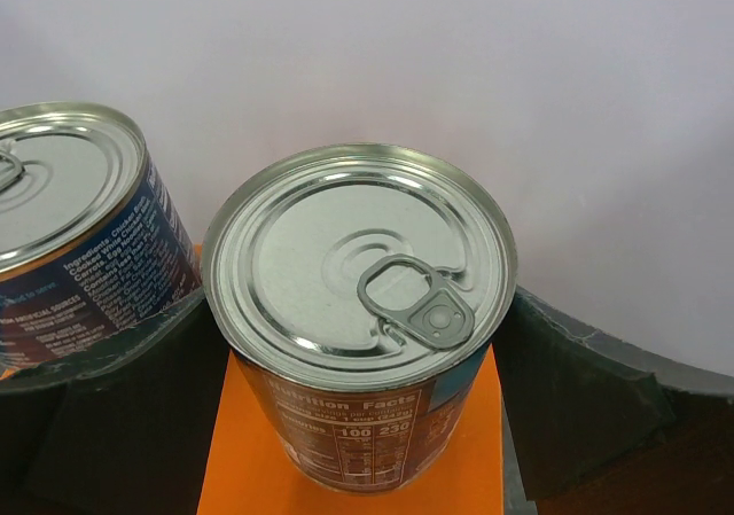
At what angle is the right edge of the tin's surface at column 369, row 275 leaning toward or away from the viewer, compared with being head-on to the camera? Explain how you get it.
Normal (right, down, forward): (0.00, -0.56, -0.83)
Result: 0 degrees
